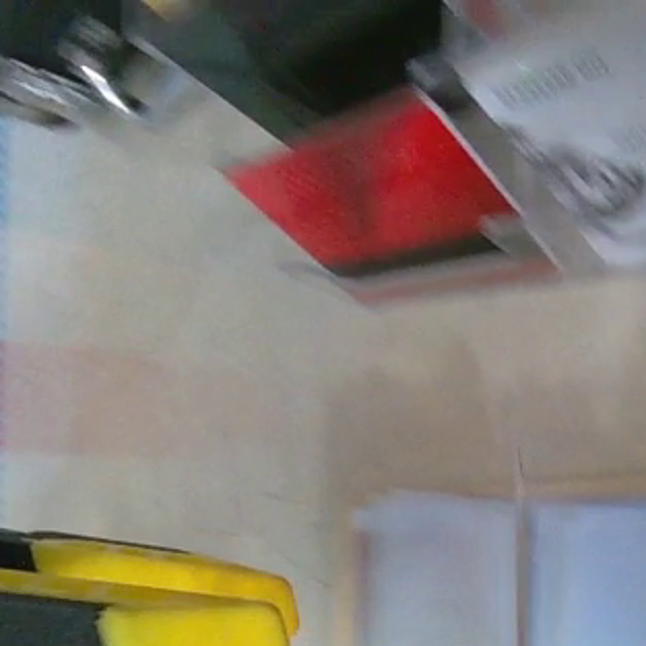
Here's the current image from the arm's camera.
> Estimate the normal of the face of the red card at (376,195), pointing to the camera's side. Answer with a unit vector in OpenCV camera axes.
(-0.47, 0.79, -0.38)
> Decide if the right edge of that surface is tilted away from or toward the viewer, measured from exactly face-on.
Toward.
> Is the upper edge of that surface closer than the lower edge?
Yes.
